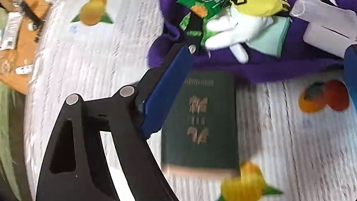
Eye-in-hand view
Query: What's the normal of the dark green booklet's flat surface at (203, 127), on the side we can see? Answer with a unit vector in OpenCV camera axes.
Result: [-0.16, -0.19, -0.97]
